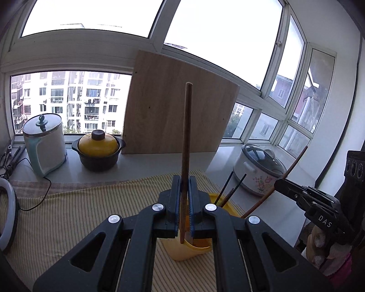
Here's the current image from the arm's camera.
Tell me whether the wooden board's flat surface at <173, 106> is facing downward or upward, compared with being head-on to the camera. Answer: down
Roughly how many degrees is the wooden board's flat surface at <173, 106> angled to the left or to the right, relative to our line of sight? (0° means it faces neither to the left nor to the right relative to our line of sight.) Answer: 26° right
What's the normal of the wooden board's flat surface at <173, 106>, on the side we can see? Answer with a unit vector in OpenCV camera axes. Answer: x=0.48, y=0.49, z=-0.73
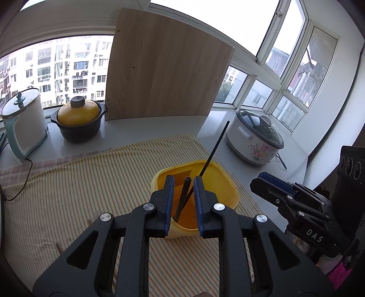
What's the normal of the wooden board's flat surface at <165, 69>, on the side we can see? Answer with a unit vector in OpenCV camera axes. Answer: x=0.53, y=0.65, z=-0.55
